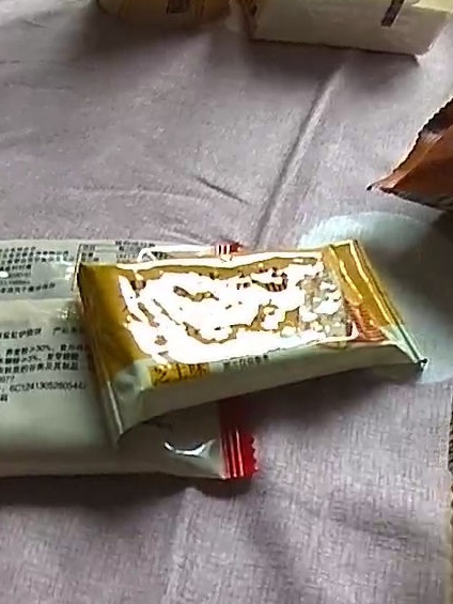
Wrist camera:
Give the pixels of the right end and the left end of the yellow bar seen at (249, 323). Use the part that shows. (421, 309) and (80, 349)
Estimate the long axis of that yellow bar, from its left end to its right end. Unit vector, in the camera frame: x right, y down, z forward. (0.88, -0.06, 0.48)
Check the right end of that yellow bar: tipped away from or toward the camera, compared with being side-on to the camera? away
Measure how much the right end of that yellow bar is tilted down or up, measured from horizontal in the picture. 7° up
